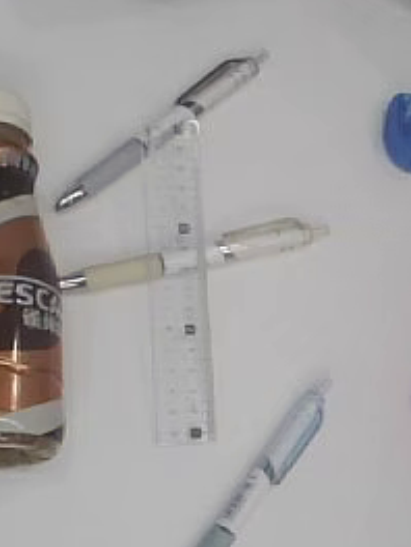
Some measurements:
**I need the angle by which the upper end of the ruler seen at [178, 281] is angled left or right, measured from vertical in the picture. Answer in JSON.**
{"direction": "left", "degrees": 3}

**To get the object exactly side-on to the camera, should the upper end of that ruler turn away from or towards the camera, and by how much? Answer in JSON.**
{"turn": "towards", "degrees": 17}

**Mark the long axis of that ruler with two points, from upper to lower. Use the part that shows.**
[170, 111] and [186, 444]

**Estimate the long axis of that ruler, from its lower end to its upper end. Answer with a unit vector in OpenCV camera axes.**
[-0.05, -0.96, 0.29]

